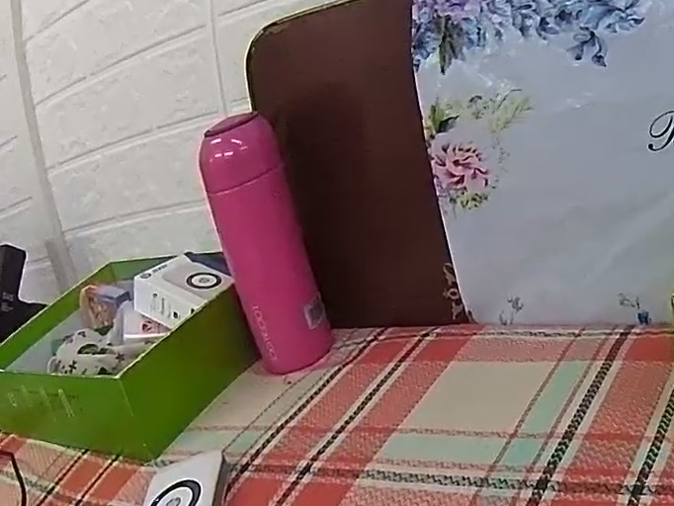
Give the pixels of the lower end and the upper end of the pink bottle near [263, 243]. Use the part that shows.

[306, 368] and [229, 117]

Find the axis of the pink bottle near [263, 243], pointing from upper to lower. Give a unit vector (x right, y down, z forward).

[0.30, 0.90, 0.32]

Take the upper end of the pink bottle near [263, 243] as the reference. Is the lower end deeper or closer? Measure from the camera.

Deeper

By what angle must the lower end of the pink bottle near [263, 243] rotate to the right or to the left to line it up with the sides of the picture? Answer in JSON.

{"turn": "left", "degrees": 17}

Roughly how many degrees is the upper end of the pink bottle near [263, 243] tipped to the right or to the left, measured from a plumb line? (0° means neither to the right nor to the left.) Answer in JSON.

{"direction": "left", "degrees": 1}

